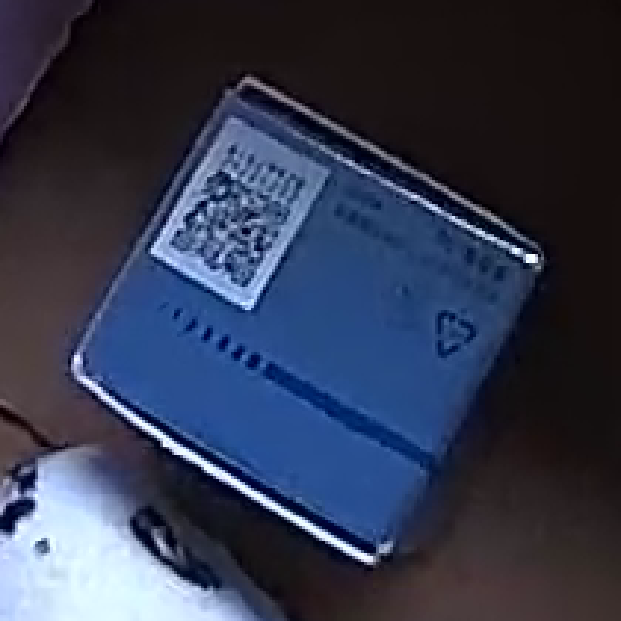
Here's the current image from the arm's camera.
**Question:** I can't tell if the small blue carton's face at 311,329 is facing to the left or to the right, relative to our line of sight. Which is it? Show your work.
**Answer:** Normal (right, down, forward): (-0.21, -0.10, -0.97)
Result: Left.

